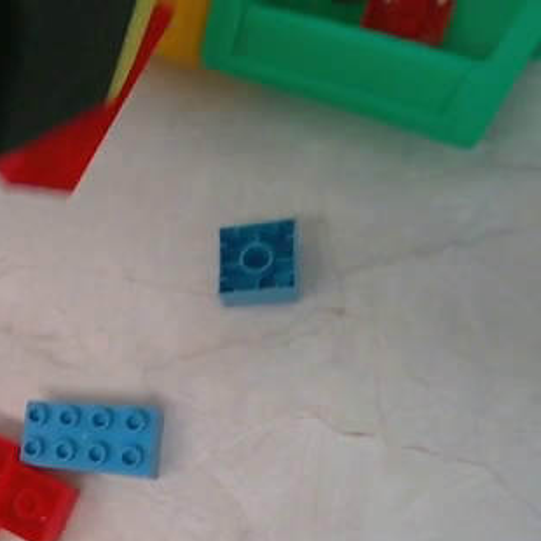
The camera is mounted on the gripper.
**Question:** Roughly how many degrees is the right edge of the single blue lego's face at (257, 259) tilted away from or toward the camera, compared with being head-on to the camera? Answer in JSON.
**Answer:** {"direction": "toward", "degrees": 5}

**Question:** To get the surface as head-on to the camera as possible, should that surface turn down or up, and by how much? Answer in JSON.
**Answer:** {"turn": "down", "degrees": 15}

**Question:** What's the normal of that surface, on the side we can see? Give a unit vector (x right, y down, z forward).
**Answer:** x=-0.06, y=-0.25, z=-0.97

